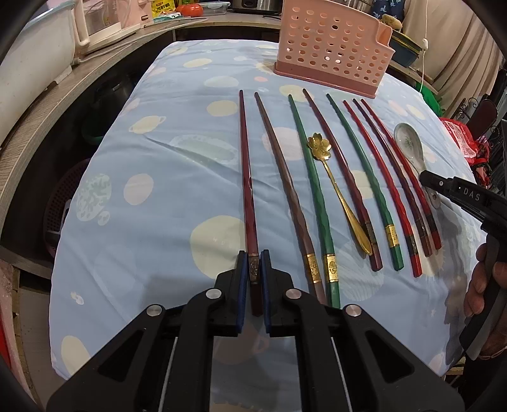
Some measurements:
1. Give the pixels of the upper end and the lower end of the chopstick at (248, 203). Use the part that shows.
(240, 90) and (257, 316)
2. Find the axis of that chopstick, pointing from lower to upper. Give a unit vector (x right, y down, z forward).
x=-0.08, y=-0.88, z=0.46
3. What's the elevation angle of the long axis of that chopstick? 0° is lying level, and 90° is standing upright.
0°
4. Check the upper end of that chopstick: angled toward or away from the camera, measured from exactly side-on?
away
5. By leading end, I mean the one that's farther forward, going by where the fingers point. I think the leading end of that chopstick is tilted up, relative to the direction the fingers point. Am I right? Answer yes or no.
yes
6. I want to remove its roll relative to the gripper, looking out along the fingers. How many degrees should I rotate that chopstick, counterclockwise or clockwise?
turn it clockwise by 6°
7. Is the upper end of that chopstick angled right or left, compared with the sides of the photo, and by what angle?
left by 4°
